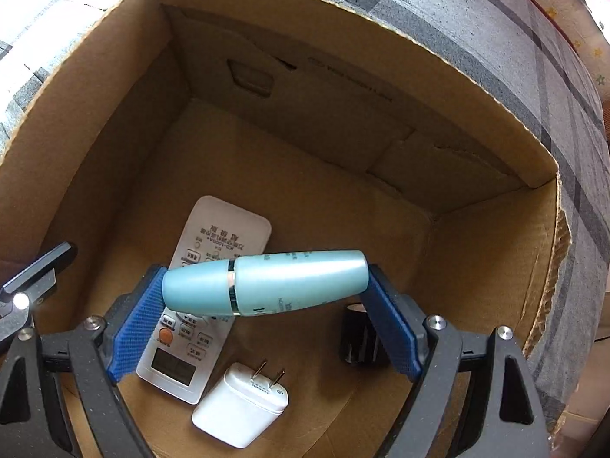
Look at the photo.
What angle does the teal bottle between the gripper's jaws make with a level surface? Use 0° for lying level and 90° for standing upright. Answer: 0°
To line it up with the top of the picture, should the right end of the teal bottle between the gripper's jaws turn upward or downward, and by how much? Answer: turn it 6° down
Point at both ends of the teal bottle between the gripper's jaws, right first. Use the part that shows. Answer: column 369, row 270 and column 161, row 291
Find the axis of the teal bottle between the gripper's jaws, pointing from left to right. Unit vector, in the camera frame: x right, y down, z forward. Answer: [0.98, -0.11, 0.15]
